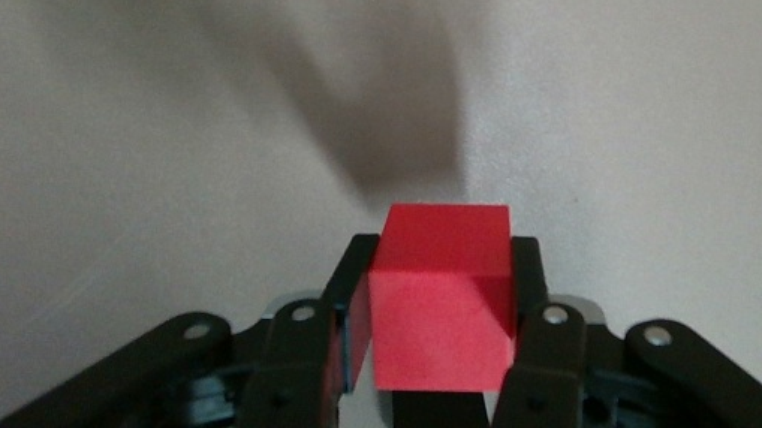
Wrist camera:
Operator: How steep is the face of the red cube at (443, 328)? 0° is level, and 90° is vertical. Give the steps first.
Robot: Normal (right, down, forward): (-0.19, 0.40, -0.90)
Up: (0.01, 0.51, -0.86)
Result: 13°.
